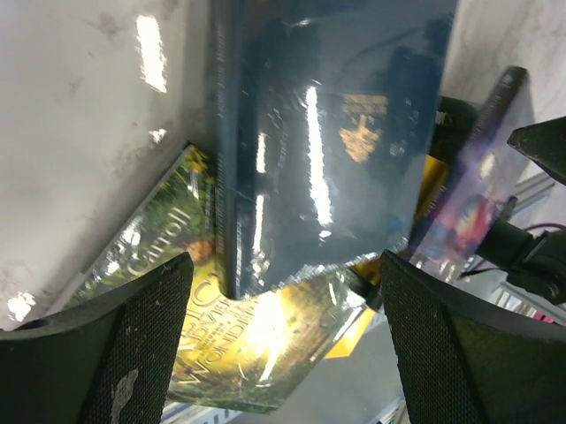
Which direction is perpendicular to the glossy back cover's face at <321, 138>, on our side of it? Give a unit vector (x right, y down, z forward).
x=0.54, y=0.33, z=-0.77
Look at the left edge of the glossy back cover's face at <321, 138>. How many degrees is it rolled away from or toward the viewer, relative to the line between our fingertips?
toward the viewer by 34°
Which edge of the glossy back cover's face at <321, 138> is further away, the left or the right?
the right edge
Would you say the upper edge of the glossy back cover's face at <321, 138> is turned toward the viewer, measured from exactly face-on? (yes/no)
yes
